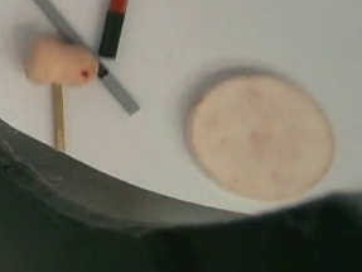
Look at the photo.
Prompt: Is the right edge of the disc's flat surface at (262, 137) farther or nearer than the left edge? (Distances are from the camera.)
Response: farther

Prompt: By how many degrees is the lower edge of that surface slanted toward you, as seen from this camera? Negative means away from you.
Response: -1

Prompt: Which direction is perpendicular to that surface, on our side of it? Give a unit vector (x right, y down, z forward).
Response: [0.31, 0.03, -0.95]

